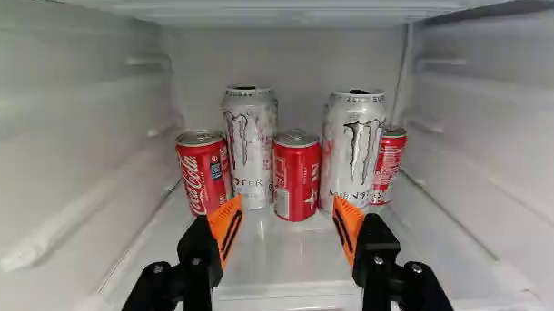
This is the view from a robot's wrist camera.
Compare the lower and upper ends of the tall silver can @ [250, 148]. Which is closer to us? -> The upper end.
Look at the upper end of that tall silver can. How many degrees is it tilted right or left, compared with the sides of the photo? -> 5° left.
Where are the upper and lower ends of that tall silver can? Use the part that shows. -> [245, 86] and [255, 208]
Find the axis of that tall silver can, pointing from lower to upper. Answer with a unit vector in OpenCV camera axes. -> x=-0.02, y=-0.92, z=-0.40
